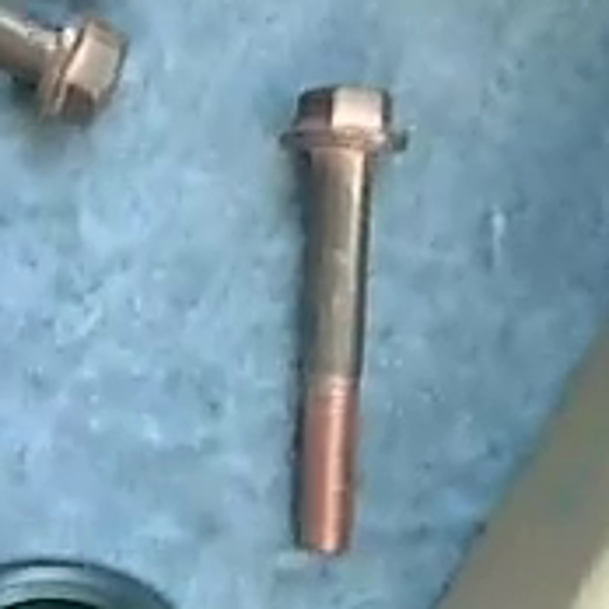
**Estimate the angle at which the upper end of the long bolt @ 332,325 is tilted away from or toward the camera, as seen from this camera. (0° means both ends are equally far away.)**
1 degree toward the camera

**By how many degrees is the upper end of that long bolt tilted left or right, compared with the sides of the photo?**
3 degrees right

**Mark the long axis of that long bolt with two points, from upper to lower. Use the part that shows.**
345,88 and 321,554

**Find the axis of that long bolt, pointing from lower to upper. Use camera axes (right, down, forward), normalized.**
x=0.04, y=-1.00, z=-0.01

